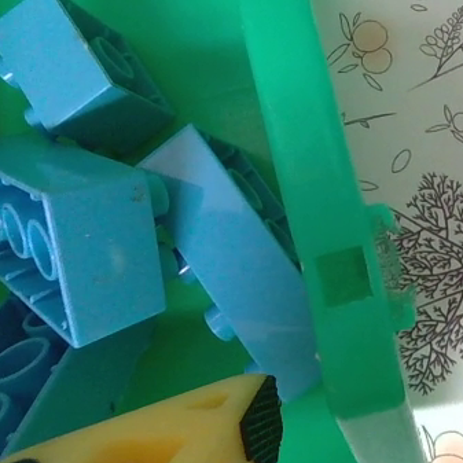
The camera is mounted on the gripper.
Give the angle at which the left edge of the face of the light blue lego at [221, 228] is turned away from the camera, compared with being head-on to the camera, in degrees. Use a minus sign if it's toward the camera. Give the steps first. Normal (right, down, forward): (-0.39, -0.07, -0.92)
Result: 24
